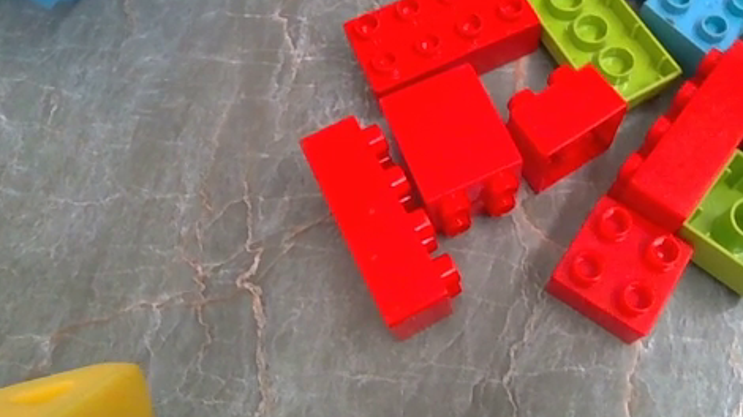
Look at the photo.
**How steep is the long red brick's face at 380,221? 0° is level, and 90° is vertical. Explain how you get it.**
Normal (right, down, forward): [-0.15, -0.35, -0.92]
Up: [-0.15, -0.32, -0.93]
Result: 2 degrees.

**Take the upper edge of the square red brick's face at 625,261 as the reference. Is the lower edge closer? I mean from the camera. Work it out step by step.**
Normal (right, down, forward): [-0.17, -0.27, -0.95]
Result: Yes.

